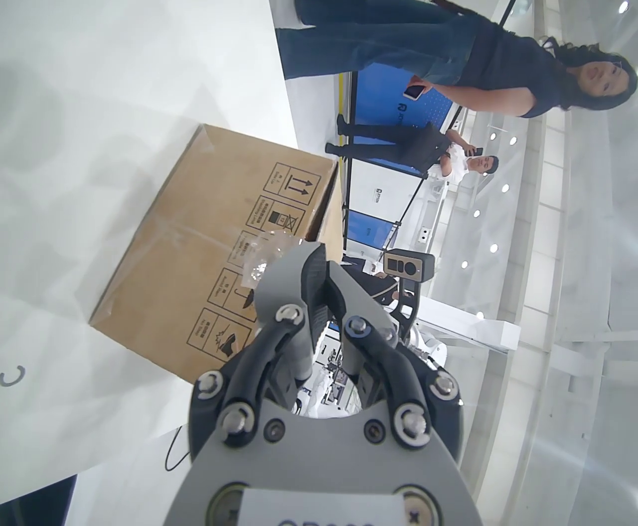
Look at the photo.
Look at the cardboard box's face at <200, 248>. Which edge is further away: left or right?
Left.
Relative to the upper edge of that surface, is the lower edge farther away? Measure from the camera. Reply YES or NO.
NO
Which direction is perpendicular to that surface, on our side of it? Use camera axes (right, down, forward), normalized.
(-0.10, -0.25, -0.96)
